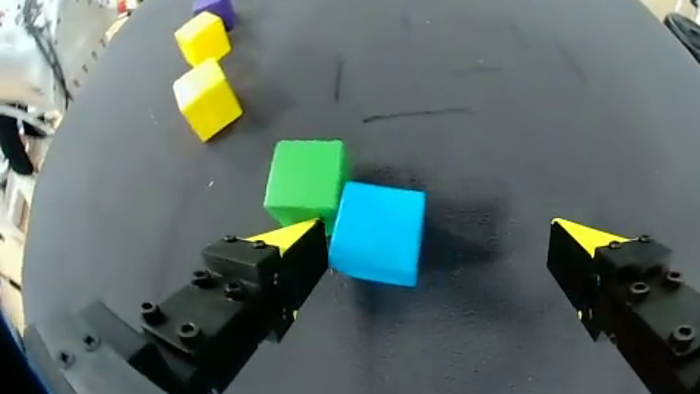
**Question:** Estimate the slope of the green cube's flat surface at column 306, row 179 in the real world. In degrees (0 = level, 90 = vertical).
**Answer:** 2°.

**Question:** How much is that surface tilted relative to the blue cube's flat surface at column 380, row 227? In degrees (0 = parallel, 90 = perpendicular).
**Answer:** 2°.

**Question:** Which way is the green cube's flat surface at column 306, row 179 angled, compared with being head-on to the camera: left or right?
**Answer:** Left.

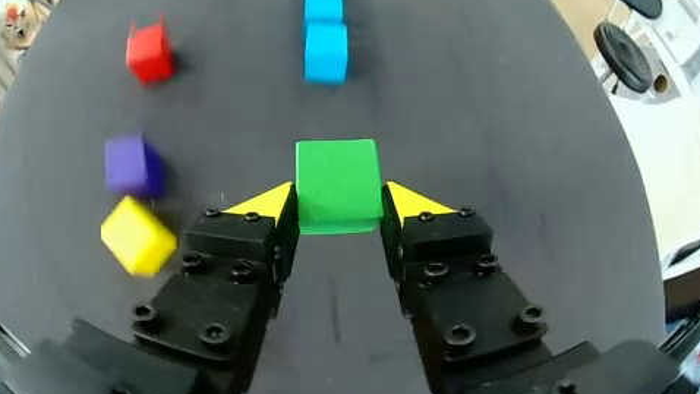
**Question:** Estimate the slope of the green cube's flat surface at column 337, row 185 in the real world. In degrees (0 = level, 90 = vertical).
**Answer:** 6°.

